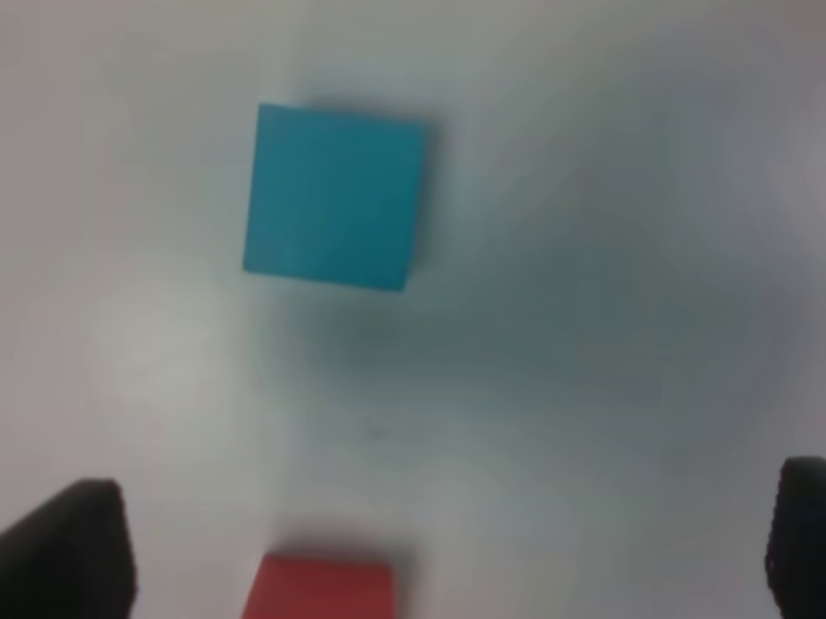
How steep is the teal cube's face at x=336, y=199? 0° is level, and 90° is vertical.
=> 1°
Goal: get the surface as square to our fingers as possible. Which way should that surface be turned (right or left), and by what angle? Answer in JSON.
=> {"turn": "left", "degrees": 3}
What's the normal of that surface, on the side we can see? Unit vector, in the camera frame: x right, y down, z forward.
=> x=0.06, y=0.08, z=-0.99
